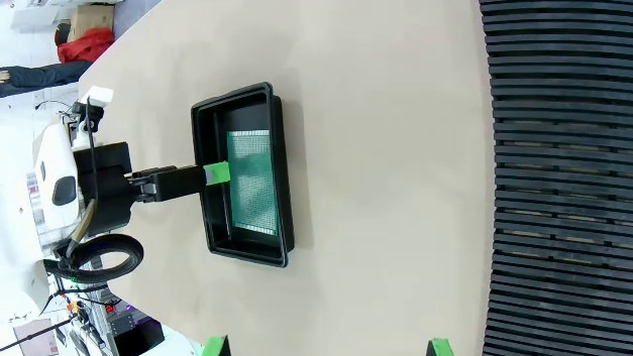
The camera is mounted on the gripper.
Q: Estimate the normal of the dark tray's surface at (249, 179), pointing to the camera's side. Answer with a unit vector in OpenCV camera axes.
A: x=-0.61, y=0.13, z=-0.78
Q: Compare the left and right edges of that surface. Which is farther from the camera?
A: left
